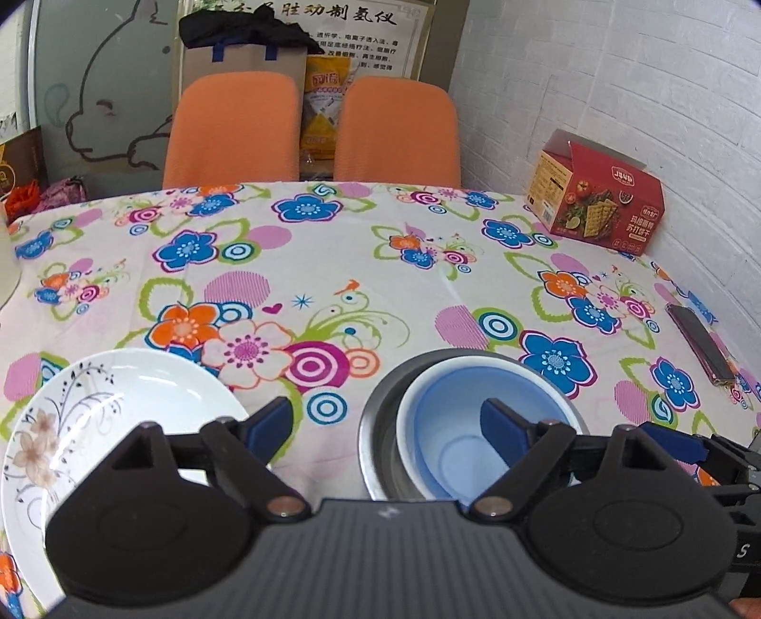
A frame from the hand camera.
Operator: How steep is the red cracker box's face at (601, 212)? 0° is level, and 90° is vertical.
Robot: 89°
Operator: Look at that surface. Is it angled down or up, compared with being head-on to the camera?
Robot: Down
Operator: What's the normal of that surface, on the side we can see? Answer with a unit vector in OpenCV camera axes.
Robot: x=0.01, y=0.64, z=-0.76
